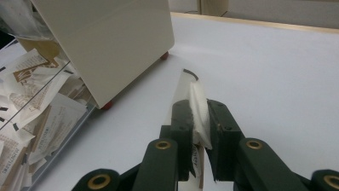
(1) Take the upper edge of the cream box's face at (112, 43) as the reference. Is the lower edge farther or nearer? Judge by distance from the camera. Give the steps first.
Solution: Normal (right, down, forward): x=0.80, y=0.31, z=-0.52
Result: Farther
